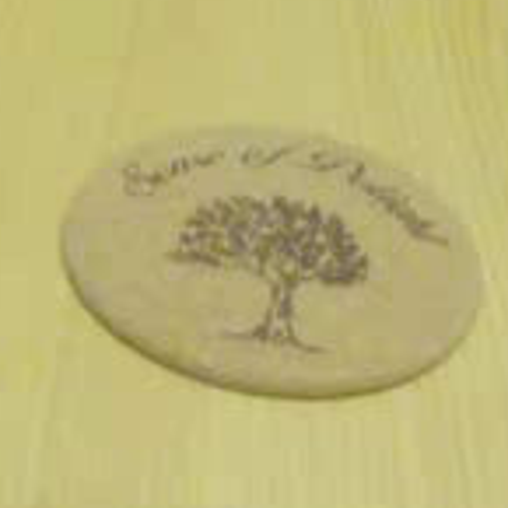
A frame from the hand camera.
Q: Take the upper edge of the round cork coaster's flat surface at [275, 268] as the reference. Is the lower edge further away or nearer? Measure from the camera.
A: nearer
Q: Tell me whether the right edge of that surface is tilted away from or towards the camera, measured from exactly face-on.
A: away
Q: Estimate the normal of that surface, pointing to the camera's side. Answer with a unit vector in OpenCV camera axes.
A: [0.16, -0.72, -0.67]
